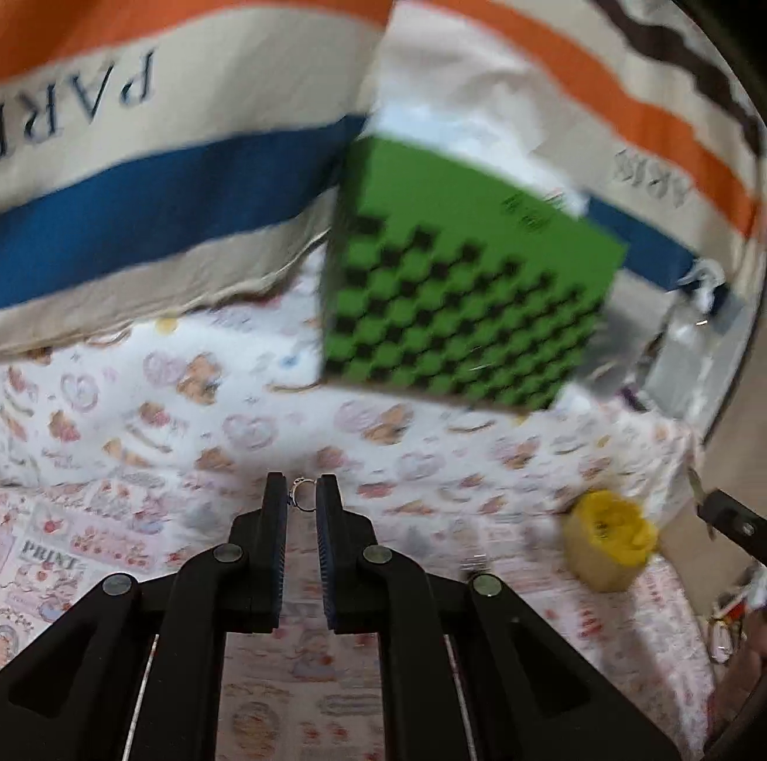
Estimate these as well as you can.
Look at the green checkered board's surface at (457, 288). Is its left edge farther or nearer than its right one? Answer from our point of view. Nearer
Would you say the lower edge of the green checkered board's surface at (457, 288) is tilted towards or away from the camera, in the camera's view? Away
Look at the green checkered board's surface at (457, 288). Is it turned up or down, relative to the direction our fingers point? Down
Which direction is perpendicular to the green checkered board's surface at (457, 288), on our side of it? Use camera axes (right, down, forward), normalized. (0.17, 0.57, -0.81)
